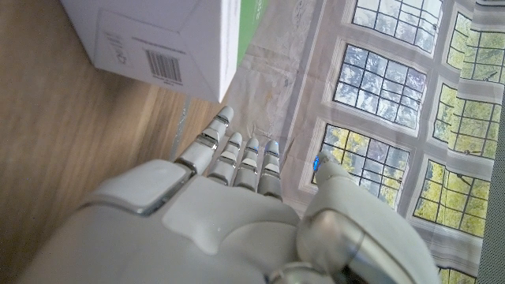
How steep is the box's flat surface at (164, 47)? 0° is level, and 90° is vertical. 90 degrees
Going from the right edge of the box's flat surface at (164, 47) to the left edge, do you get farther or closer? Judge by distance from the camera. farther
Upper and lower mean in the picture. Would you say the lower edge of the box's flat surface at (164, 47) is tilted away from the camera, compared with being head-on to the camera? yes
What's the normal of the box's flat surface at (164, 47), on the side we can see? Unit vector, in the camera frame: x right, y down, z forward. (-0.21, 0.76, -0.61)
